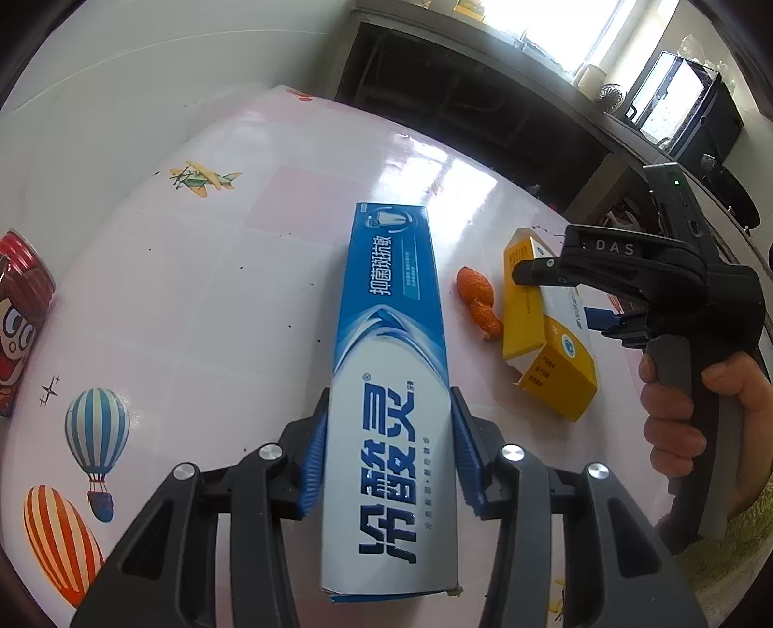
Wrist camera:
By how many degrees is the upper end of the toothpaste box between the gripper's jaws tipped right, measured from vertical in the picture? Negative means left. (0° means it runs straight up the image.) 1
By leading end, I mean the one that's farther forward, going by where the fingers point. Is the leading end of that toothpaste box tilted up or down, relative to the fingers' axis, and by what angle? 39° up.
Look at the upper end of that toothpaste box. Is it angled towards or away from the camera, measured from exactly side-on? Away.
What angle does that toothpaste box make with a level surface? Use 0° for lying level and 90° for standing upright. 2°.
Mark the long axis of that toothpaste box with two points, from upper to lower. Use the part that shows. (393, 203) and (386, 603)
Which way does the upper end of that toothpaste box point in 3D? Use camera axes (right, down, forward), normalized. [0.02, -0.79, 0.62]
